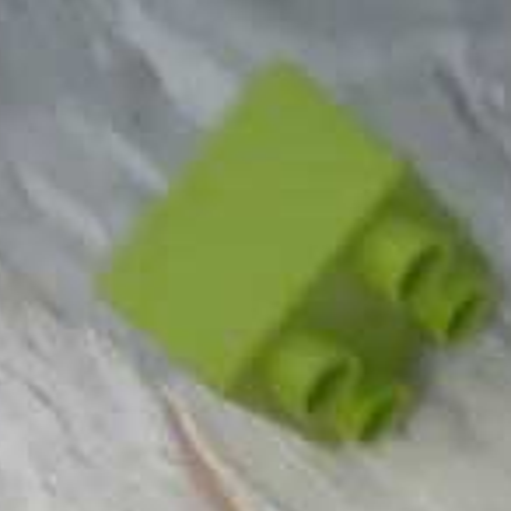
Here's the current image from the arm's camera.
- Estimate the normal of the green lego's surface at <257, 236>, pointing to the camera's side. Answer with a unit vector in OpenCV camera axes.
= (-0.42, -0.30, -0.86)
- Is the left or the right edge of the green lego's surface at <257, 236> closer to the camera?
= right
